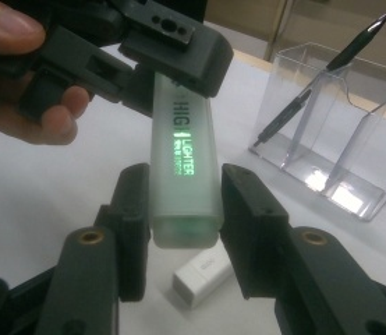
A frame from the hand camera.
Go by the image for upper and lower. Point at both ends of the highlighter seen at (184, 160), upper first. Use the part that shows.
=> (178, 72) and (189, 248)
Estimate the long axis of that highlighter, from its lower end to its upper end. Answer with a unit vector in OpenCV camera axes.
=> [-0.07, -0.82, 0.57]
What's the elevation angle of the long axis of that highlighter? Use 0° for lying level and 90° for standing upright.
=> 15 deg
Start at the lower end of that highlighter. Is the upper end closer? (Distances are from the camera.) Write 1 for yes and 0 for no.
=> 0
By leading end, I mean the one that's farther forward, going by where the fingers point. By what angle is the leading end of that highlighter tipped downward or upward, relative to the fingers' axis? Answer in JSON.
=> {"direction": "up", "degrees": 37}
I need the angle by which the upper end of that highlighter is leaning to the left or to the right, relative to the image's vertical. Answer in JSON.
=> {"direction": "left", "degrees": 4}
